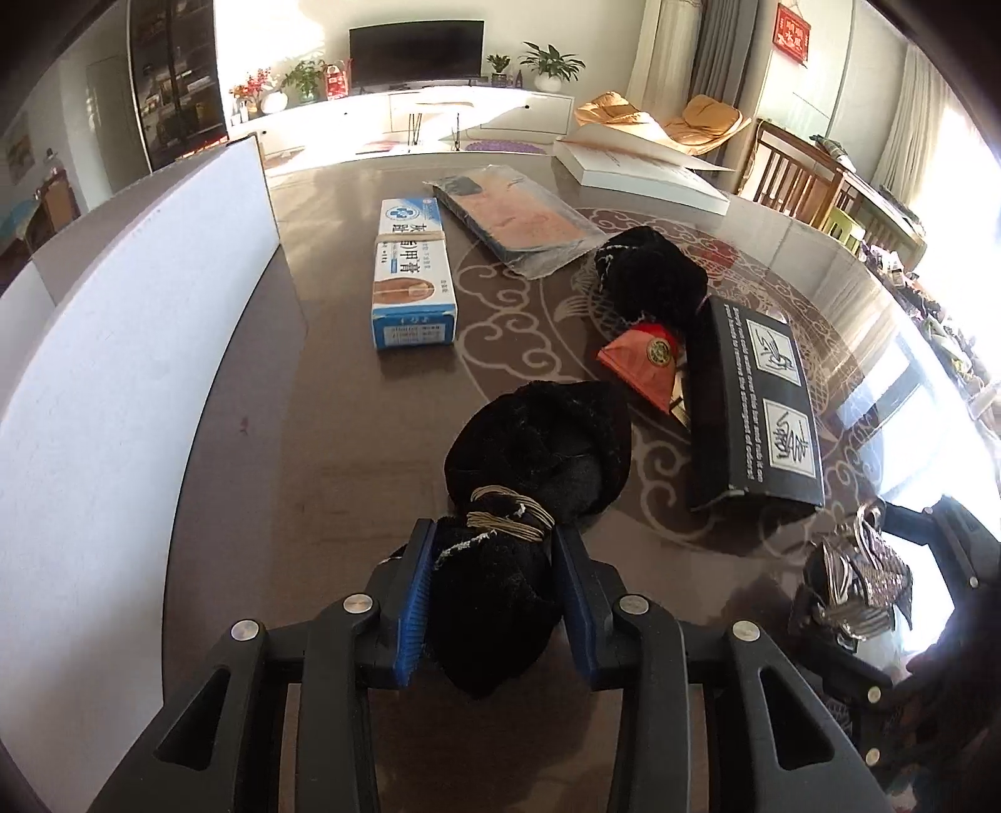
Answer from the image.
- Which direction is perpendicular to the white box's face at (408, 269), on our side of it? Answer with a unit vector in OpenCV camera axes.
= [0.15, -0.59, -0.79]
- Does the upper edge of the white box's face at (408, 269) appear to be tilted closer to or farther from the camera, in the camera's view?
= farther from the camera
